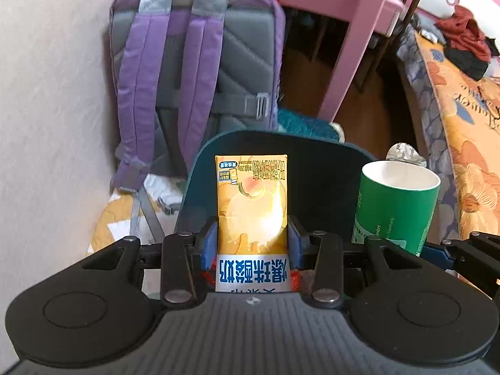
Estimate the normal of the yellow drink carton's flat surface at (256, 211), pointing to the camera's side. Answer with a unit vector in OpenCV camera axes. x=0.00, y=-0.20, z=-0.98
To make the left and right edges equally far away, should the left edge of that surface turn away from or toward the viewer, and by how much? turn it 1 degree away from the viewer
